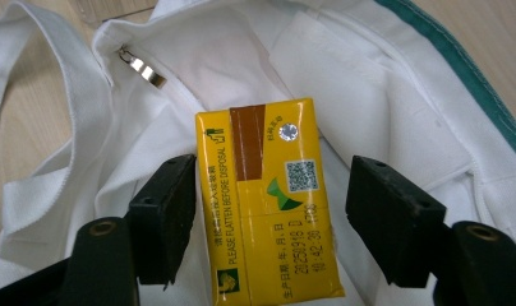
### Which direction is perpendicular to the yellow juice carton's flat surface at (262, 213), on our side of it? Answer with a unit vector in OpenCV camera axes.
x=0.03, y=-0.17, z=-0.98

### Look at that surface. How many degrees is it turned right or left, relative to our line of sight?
Right by 3 degrees.

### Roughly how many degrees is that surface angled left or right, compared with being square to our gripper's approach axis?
Left by 2 degrees.

